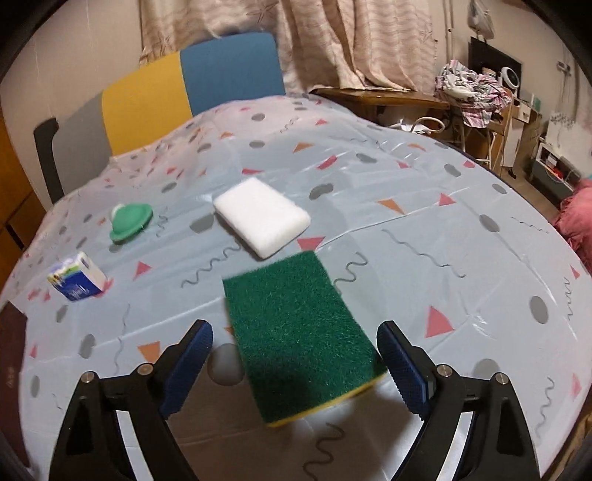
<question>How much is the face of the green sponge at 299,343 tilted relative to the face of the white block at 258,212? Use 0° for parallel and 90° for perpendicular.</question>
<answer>14°.</answer>
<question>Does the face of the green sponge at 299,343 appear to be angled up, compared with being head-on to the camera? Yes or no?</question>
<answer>Yes.</answer>
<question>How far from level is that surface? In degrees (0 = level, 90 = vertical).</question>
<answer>3°.</answer>
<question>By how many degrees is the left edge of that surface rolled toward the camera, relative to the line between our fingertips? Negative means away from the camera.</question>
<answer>-7</answer>
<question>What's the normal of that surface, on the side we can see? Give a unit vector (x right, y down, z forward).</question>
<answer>(-0.11, -0.76, -0.65)</answer>
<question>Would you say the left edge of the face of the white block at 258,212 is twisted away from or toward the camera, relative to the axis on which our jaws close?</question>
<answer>Away.</answer>
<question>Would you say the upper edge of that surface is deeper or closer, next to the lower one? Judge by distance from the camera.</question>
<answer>Deeper.</answer>
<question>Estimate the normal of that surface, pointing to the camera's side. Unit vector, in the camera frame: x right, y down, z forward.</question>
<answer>(-0.14, -0.57, -0.81)</answer>
